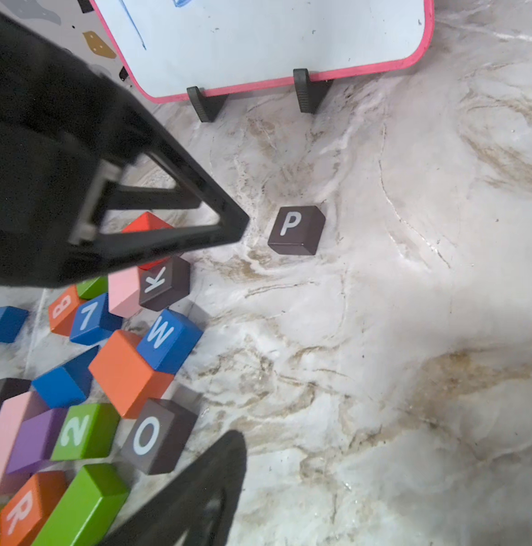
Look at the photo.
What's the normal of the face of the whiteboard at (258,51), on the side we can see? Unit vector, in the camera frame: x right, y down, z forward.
[-0.62, 0.58, -0.53]
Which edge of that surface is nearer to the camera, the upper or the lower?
Upper
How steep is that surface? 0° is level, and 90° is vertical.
61°
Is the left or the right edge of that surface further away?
Left
